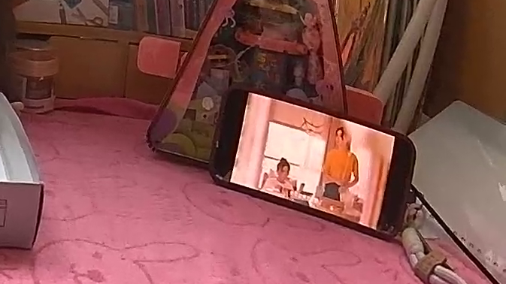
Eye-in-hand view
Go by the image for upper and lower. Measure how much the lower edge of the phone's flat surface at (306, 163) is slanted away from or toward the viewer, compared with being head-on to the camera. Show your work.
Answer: Normal (right, down, forward): x=-0.02, y=-0.14, z=-0.99
Result: toward by 6°
